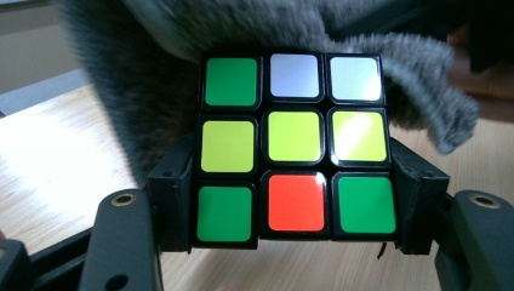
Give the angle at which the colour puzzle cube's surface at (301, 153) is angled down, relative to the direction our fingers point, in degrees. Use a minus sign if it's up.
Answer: -33
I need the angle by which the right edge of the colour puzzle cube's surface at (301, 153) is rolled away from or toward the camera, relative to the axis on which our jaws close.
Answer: Toward the camera by 2°
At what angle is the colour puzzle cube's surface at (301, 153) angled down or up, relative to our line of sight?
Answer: Up by 13°
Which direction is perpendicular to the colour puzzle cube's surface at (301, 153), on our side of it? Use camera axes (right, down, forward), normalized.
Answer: x=-0.03, y=-0.26, z=-0.97
